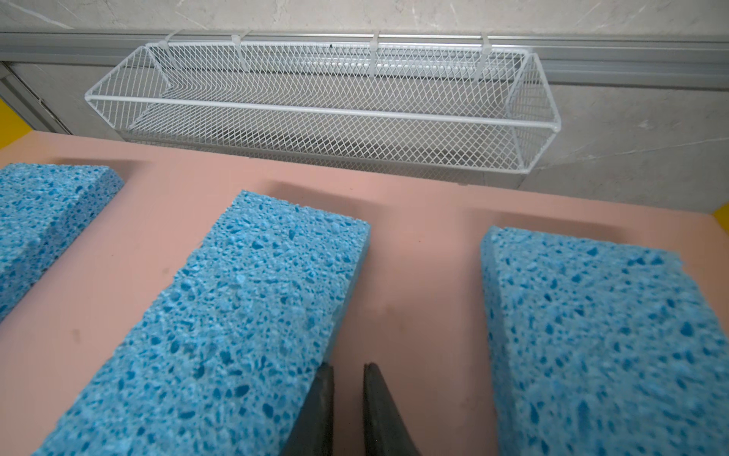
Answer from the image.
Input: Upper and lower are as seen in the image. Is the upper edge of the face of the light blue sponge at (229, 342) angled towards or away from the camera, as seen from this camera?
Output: away from the camera
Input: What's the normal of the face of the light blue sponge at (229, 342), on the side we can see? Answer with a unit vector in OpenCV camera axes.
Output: x=0.02, y=-0.62, z=-0.78
